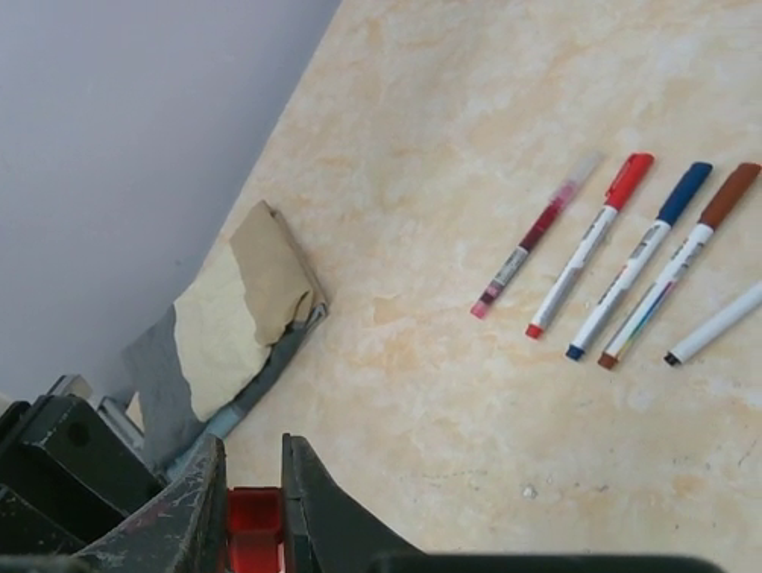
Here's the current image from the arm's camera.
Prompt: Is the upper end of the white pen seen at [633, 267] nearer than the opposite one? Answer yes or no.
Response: No.

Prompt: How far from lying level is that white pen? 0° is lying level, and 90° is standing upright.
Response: 0°.

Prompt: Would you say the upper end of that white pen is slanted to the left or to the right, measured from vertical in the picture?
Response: Right.

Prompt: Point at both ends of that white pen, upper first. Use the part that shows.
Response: [704, 162] and [571, 358]

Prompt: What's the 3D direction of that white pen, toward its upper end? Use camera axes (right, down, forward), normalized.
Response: [0.53, -0.84, 0.09]

